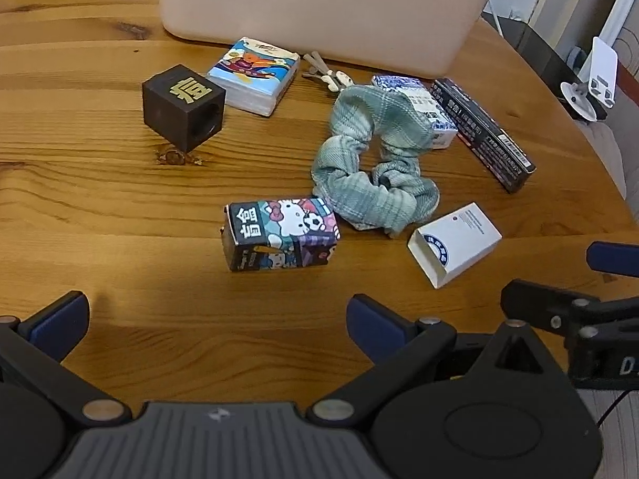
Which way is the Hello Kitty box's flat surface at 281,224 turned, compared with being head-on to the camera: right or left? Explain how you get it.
Normal (right, down, forward): [0.30, -0.52, -0.80]
Result: Right
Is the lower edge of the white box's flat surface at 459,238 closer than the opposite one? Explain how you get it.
Normal (right, down, forward): [0.28, -0.54, -0.80]
Result: Yes
